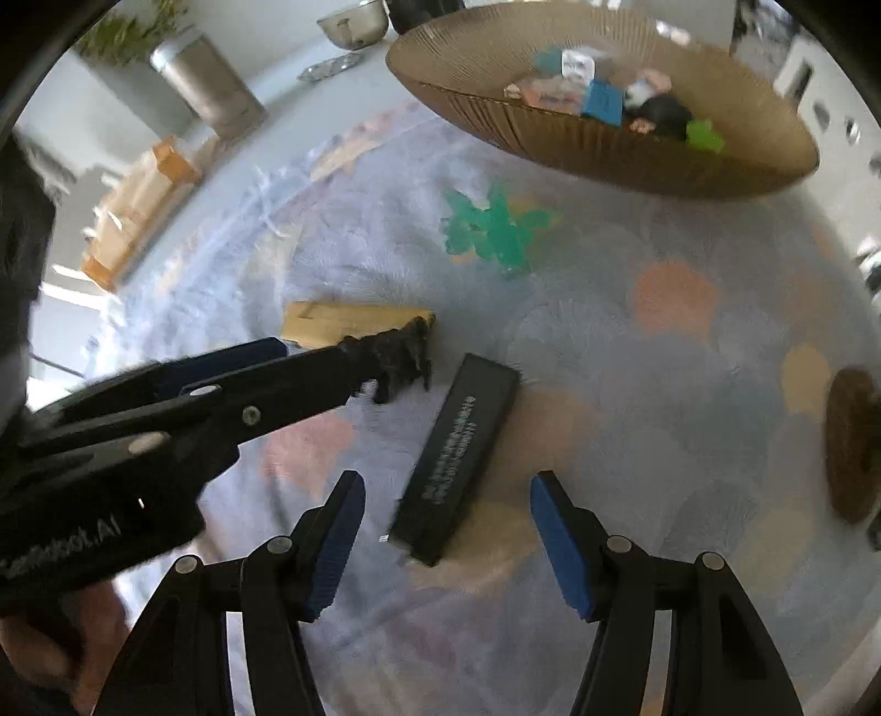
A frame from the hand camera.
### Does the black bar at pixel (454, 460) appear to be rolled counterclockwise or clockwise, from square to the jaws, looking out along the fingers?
clockwise

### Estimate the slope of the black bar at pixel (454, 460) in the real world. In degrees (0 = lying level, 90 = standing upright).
1 degree

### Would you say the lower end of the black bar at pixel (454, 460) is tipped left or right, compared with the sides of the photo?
left

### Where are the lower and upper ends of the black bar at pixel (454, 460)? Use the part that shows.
(407, 557) and (498, 362)

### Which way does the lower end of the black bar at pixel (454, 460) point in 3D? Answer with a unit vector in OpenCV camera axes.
x=-0.42, y=0.89, z=-0.18

